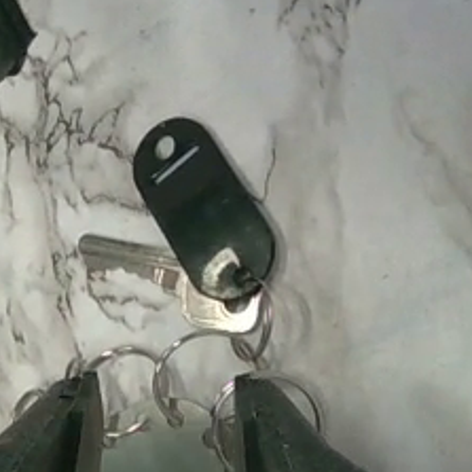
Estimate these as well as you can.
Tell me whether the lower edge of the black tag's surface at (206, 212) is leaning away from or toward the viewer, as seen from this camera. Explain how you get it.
Normal (right, down, forward): (-0.44, -0.15, -0.88)
Result: Toward.

